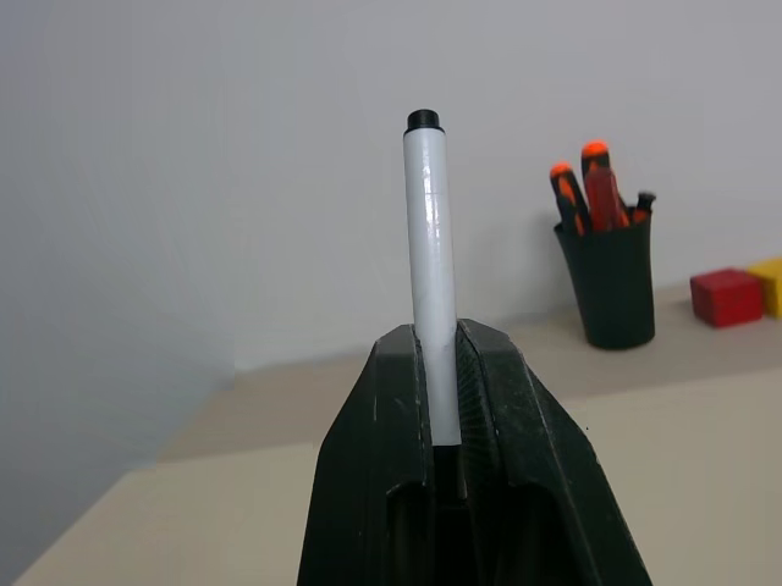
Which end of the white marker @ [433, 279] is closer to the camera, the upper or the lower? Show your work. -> Ends: upper [421, 110]; lower [445, 445]
Axis, lower to upper (right, down, forward): x=-0.04, y=-0.95, z=0.29
Result: Lower.
